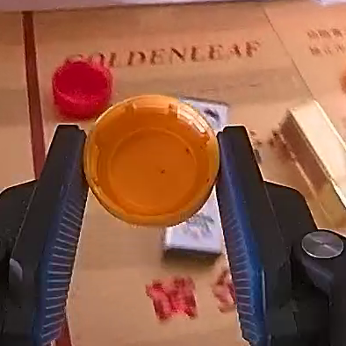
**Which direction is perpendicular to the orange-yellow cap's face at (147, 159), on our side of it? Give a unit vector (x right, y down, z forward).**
x=0.07, y=-0.11, z=-0.99

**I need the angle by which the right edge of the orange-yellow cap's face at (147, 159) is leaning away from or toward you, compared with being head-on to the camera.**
2 degrees away from me

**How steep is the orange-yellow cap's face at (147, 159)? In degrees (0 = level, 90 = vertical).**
24 degrees

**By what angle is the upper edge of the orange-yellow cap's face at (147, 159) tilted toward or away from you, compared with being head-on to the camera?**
8 degrees away from me

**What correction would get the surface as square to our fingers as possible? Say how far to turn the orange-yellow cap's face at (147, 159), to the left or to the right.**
turn it 2 degrees to the left

